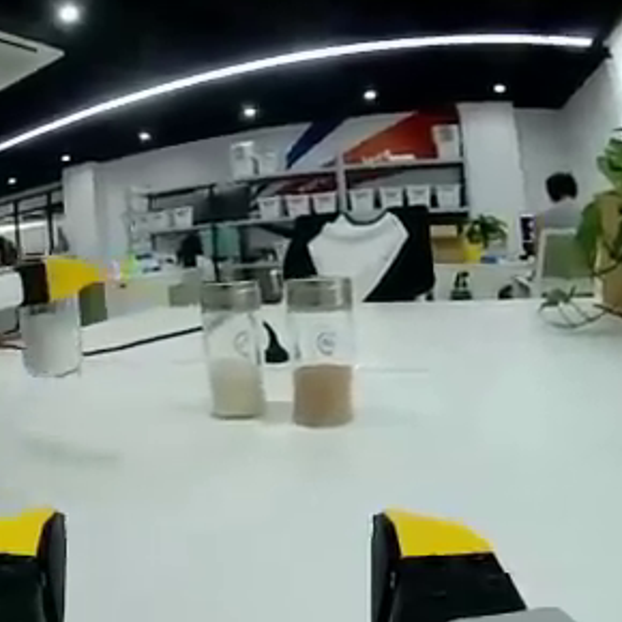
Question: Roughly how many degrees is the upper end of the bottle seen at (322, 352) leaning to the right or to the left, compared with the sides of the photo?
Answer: Left by 4°

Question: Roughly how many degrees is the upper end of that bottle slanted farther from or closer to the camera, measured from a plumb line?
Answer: Farther by 1°

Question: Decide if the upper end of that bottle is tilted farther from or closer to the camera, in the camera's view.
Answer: Closer

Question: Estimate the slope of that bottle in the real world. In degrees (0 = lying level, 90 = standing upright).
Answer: 88°

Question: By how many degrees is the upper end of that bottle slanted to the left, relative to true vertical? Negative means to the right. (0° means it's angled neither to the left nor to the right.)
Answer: 2

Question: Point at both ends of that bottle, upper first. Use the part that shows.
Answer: (317, 277) and (326, 426)

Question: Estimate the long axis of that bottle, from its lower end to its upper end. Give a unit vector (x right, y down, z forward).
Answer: x=-0.08, y=-0.99, z=-0.13

